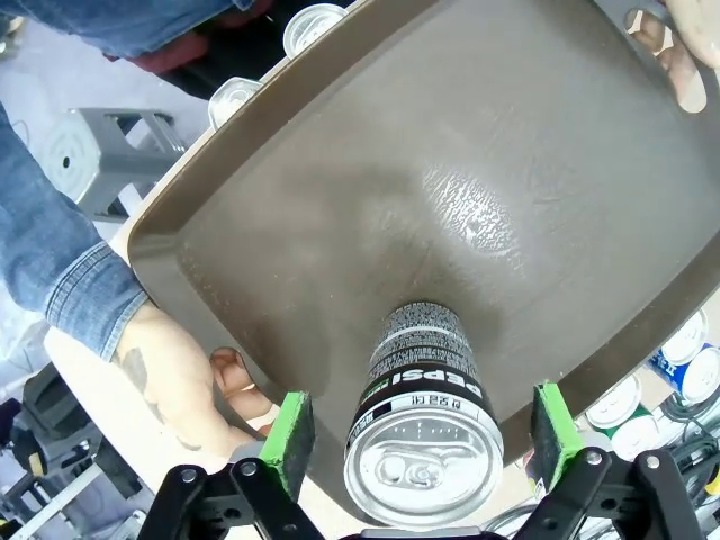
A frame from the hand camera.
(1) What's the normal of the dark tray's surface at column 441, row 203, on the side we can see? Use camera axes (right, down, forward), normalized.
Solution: (-0.13, 0.20, -0.97)
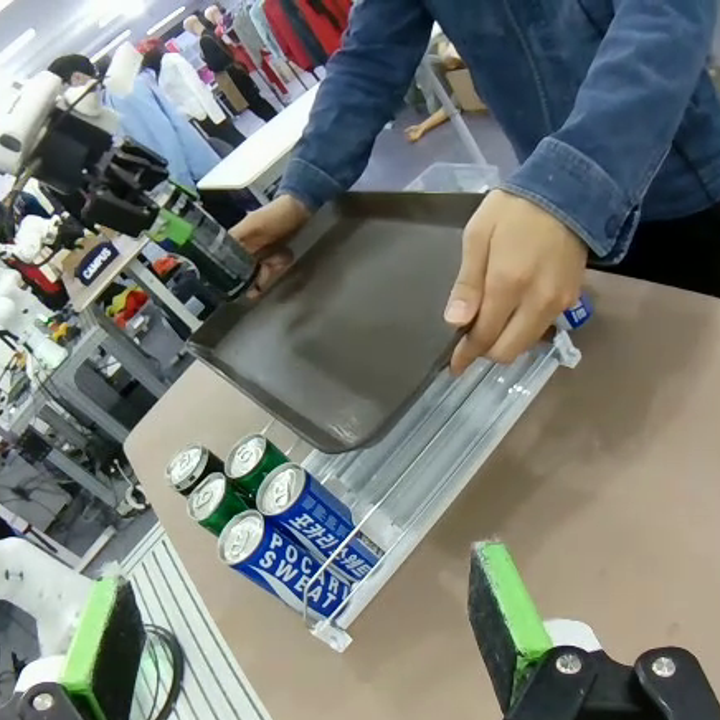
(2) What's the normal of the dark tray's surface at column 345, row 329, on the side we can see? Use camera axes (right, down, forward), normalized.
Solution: (-0.54, -0.64, -0.54)
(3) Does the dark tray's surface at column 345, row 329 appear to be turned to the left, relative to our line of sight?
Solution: yes
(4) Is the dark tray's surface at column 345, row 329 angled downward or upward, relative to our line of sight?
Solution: up
